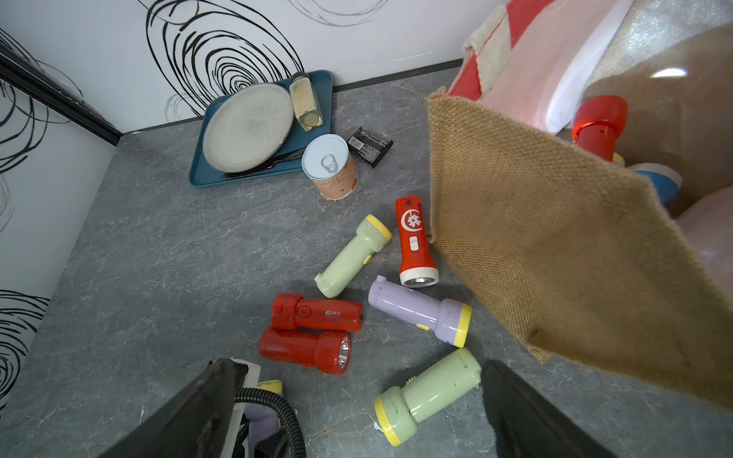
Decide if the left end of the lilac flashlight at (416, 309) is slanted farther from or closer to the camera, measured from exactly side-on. Farther from the camera.
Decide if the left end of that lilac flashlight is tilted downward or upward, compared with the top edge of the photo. Upward.
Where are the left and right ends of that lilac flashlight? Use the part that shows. (370, 288) and (467, 332)
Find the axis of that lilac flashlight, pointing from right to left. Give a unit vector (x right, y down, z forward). [-0.86, -0.27, 0.42]
